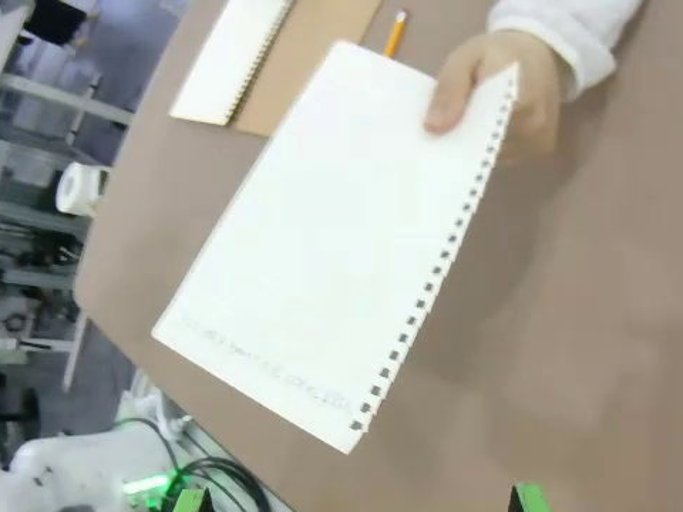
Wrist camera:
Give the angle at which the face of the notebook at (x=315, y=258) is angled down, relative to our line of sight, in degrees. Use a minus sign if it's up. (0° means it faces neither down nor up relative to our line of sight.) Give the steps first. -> Normal (right, down, forward): x=-0.17, y=-0.40, z=-0.90
Result: -24
